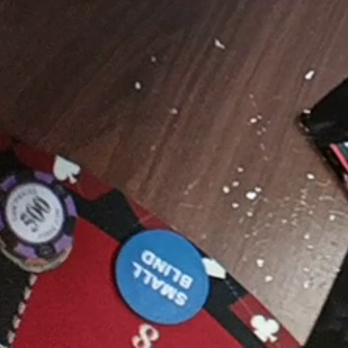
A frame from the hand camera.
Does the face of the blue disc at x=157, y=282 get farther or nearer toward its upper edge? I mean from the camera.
farther
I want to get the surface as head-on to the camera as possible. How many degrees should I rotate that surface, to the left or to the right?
turn it 12 degrees left
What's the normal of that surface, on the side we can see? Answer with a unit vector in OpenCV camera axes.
(0.25, -0.31, -0.92)
